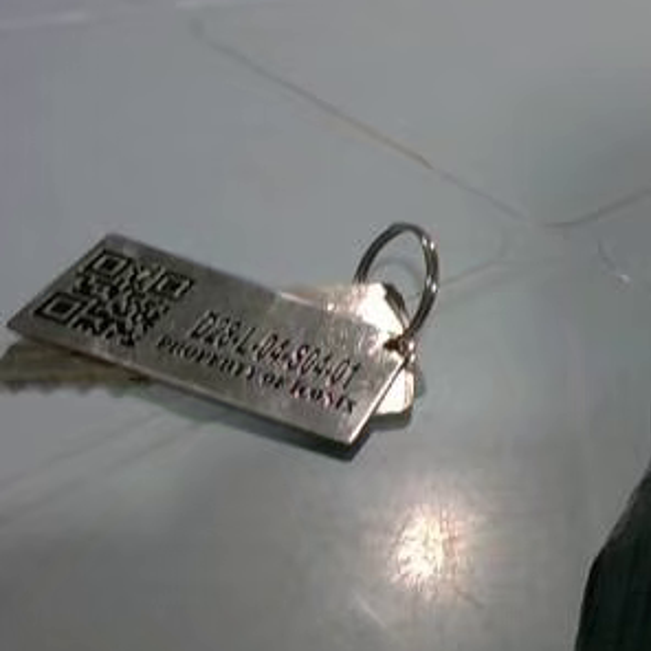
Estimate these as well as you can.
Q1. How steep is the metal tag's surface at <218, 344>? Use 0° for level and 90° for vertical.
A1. 6 degrees

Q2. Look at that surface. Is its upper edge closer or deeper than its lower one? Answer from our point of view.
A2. deeper

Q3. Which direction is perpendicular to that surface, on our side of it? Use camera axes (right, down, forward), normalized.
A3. [-0.03, -0.69, -0.72]

